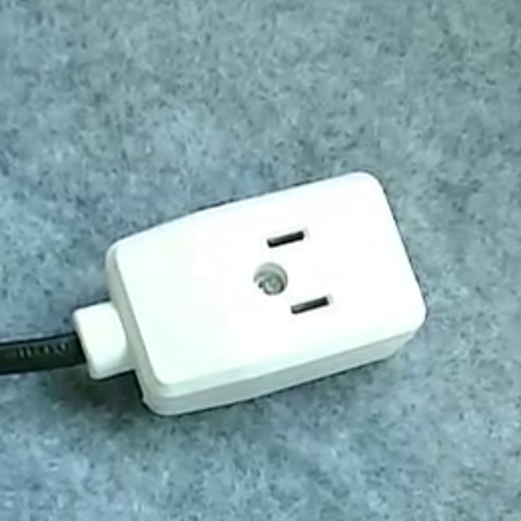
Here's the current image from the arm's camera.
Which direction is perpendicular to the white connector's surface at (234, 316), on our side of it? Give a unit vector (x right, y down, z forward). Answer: [0.11, -0.40, -0.91]
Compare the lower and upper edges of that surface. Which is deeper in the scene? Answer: Upper
